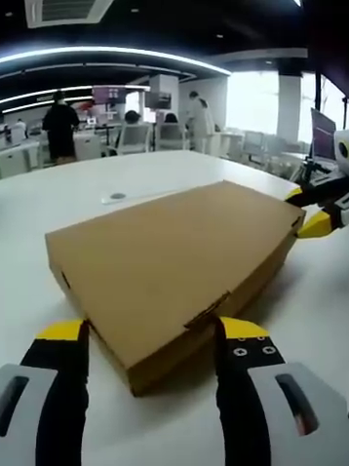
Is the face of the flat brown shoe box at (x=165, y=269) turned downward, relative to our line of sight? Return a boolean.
false

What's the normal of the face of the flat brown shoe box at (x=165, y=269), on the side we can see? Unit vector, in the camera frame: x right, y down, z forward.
x=0.08, y=-0.83, z=-0.55

